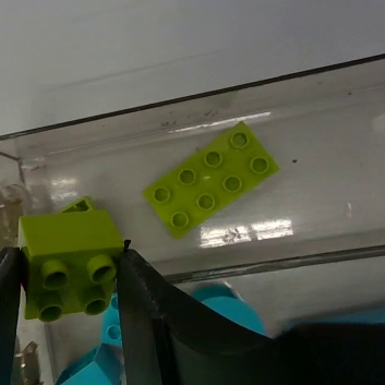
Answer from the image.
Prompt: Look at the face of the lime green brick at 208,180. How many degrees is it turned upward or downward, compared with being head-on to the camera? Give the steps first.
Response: Normal (right, down, forward): x=0.11, y=-0.03, z=-0.99
Result: 3 degrees upward

